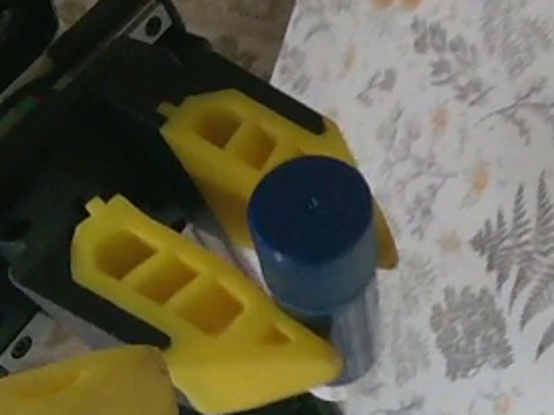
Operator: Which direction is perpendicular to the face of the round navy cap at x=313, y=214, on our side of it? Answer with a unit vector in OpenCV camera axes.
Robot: (-0.14, -0.42, -0.90)
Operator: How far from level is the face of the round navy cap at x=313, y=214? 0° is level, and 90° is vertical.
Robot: 57°
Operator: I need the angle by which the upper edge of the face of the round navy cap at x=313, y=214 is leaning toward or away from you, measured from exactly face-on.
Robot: 24° away
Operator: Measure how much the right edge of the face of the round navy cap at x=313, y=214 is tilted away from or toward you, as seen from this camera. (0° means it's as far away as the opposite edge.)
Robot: 7° toward
